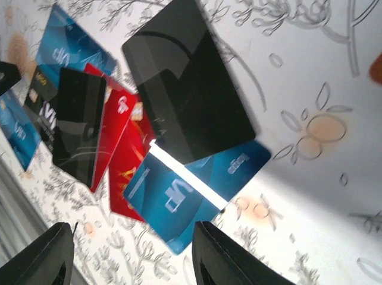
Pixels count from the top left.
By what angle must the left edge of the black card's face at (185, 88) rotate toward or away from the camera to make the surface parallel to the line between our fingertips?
Turn it toward the camera by 37°.
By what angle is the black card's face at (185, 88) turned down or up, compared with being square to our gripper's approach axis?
Up by 17°.
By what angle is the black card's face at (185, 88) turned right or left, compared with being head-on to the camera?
Left by 27°.
